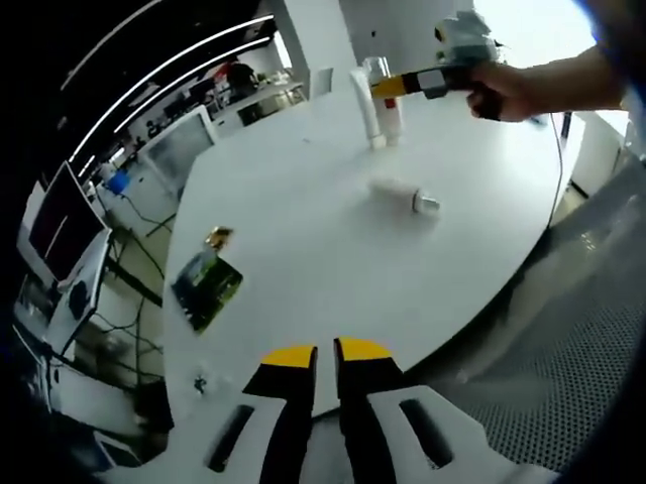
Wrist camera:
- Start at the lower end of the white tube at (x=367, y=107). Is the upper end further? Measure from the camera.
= no
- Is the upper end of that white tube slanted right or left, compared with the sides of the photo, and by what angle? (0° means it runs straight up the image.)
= 15° left
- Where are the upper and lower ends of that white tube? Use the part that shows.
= (x=355, y=67) and (x=377, y=148)
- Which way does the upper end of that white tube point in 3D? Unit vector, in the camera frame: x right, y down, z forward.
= x=-0.32, y=-0.64, z=-0.70
